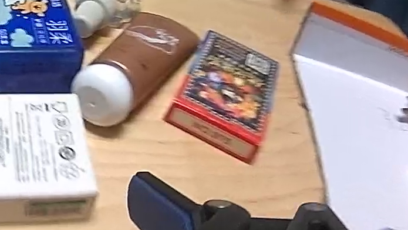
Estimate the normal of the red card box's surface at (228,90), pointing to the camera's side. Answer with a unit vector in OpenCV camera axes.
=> x=0.36, y=-0.68, z=-0.64
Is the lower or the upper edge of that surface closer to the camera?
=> lower
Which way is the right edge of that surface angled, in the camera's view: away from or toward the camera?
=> away
